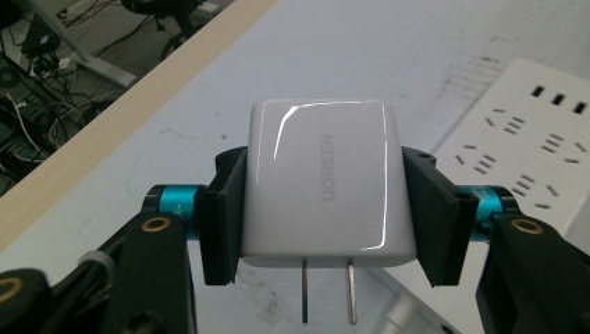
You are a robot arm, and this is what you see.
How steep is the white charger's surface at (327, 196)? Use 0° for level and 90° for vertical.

11°

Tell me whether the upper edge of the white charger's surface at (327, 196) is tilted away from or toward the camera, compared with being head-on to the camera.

away from the camera

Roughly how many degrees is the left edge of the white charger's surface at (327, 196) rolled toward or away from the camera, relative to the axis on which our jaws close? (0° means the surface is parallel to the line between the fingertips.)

3° away from the camera

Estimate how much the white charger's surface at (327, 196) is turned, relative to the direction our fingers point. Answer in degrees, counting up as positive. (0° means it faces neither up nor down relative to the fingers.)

39

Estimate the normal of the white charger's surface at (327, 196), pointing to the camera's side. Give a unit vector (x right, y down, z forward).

x=-0.06, y=-0.37, z=-0.93

